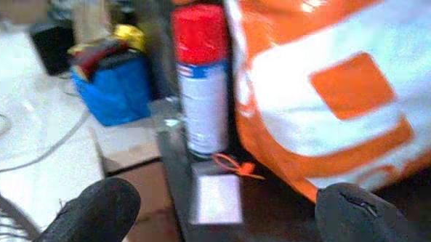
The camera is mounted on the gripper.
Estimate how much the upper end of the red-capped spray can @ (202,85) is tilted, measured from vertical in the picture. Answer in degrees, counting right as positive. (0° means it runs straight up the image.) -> -4
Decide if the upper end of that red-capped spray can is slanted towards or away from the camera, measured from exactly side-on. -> Towards the camera
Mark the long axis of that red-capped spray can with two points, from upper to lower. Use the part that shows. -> (197,4) and (208,155)
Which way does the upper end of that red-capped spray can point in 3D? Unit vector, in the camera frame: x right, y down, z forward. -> [-0.04, -0.86, -0.51]
